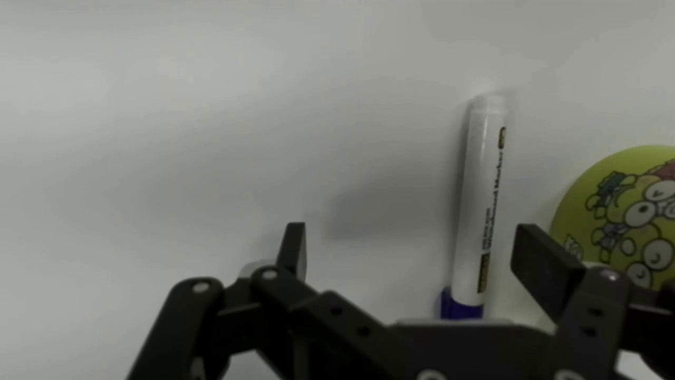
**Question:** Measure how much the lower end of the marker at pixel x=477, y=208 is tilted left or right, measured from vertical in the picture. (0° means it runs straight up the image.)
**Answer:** 6° left.

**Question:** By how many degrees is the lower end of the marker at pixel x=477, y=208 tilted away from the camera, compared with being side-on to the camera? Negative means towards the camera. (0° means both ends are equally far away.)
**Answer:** 17

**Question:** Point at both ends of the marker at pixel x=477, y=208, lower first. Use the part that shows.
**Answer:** x=465, y=323 and x=489, y=94

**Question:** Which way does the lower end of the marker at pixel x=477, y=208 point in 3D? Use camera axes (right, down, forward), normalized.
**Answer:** x=-0.01, y=0.97, z=0.24

